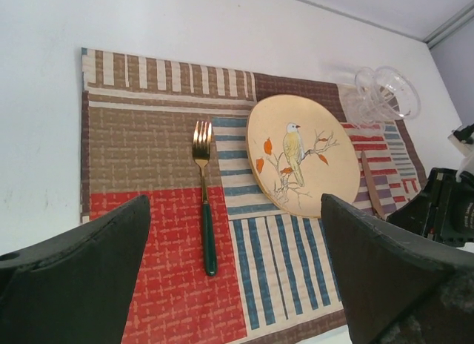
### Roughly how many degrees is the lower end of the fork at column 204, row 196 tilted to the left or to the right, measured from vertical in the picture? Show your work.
Ends: lower column 211, row 275; upper column 198, row 121
Result: 5 degrees right

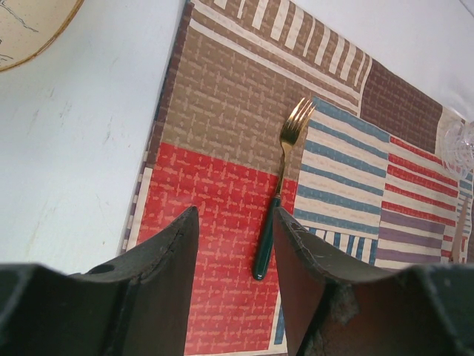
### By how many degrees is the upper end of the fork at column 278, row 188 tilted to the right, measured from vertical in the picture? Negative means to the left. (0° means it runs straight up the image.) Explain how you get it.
Ends: upper column 299, row 96; lower column 256, row 279
Result: 13

